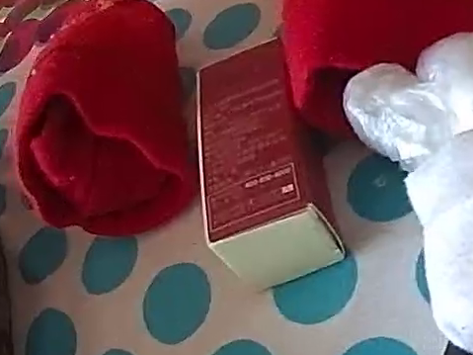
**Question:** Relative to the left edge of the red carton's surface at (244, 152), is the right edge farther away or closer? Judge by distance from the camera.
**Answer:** closer

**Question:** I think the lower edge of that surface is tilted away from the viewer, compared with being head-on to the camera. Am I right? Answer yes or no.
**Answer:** no

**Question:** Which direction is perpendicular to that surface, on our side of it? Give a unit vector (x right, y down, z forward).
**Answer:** (-0.43, -0.52, -0.74)

